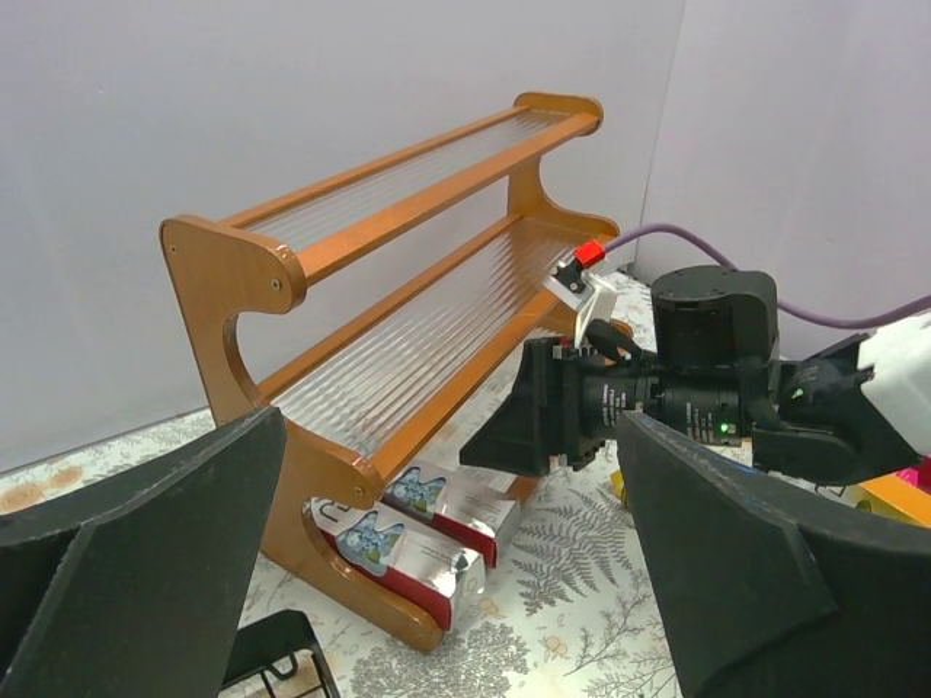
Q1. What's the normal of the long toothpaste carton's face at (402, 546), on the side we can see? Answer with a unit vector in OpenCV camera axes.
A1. [-0.04, -0.82, -0.57]

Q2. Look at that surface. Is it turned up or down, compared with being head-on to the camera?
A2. up

